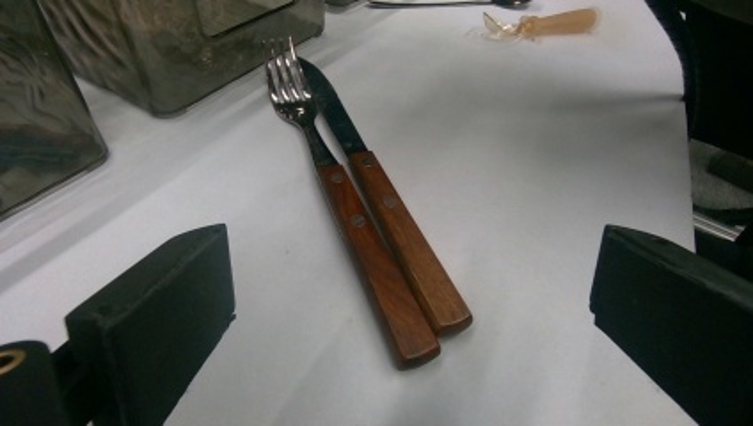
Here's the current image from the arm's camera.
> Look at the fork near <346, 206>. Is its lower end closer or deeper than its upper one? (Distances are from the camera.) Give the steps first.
Ends: lower <422, 363>; upper <268, 42>
Axis, upper to lower (right, down, forward): [0.38, 0.70, -0.61]
Result: Closer
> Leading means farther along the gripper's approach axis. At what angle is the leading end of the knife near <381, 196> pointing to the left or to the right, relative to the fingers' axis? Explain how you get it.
Ends: upper <303, 58>; lower <458, 332>
Axis, lower to upper (right, down, forward): [-0.37, -0.70, 0.61]
Fingers: [0.00, -0.30, 0.95]
Result: Left by 25 degrees
